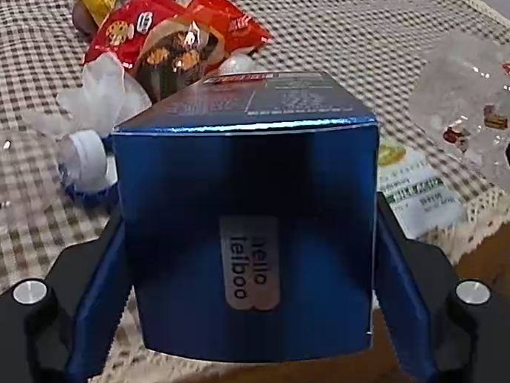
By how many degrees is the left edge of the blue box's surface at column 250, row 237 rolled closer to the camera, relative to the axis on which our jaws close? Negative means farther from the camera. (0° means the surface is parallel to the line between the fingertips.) -4
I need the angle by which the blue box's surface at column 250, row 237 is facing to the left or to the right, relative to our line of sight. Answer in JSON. {"direction": "left", "degrees": 4}
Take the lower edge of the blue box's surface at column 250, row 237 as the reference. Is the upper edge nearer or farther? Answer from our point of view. Nearer.
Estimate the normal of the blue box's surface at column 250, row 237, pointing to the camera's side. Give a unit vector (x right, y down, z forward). [-0.05, 0.33, -0.94]
